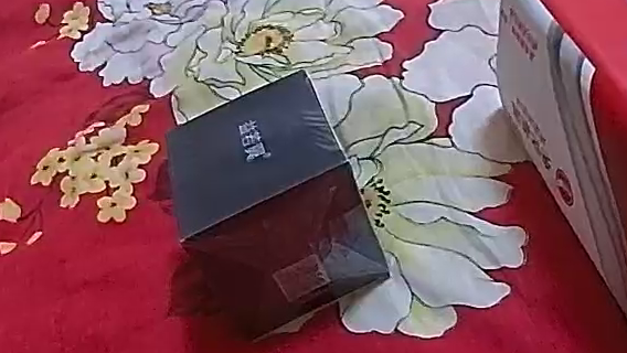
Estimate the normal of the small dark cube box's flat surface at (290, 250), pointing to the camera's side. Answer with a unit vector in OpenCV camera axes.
(0.26, 0.56, -0.78)

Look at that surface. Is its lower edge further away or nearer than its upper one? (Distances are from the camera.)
further away

